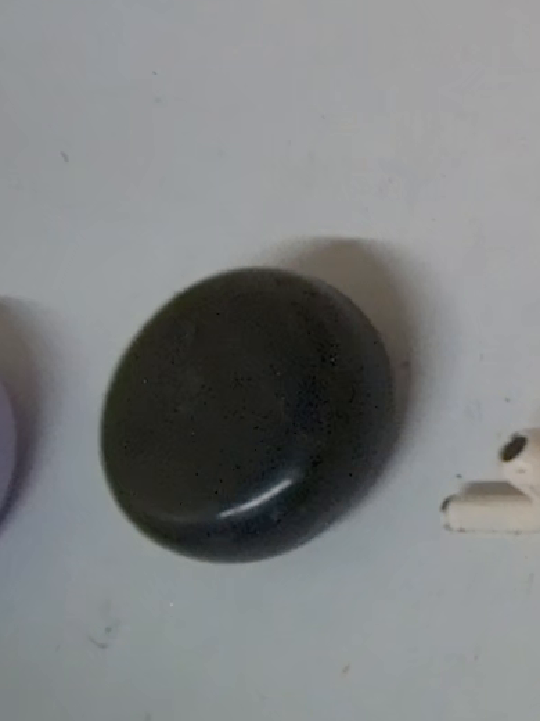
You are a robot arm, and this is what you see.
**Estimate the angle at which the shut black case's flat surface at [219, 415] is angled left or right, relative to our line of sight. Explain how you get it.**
Normal (right, down, forward): x=-0.62, y=-0.26, z=-0.74
Result: left by 41°

